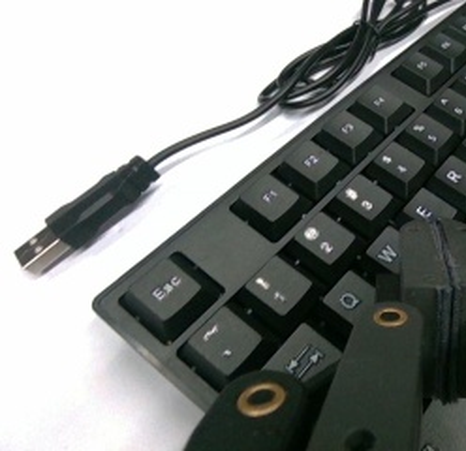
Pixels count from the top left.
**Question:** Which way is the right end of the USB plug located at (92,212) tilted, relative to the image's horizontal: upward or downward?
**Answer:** Up.

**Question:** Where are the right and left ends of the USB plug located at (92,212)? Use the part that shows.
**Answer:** (150,164) and (24,267)

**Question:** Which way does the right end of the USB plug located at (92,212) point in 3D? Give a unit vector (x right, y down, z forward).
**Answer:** [0.67, -0.72, 0.18]

